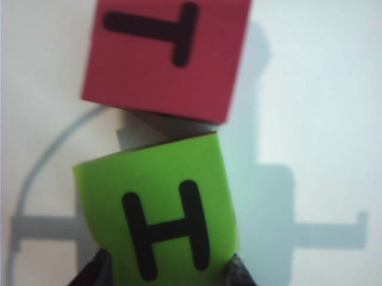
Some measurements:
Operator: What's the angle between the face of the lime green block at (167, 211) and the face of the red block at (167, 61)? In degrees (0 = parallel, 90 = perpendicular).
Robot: 4°.
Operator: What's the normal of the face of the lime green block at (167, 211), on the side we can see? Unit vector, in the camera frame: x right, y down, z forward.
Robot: x=0.01, y=0.01, z=-1.00
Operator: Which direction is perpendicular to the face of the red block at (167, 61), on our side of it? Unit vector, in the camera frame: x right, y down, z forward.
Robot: x=-0.04, y=0.06, z=-1.00
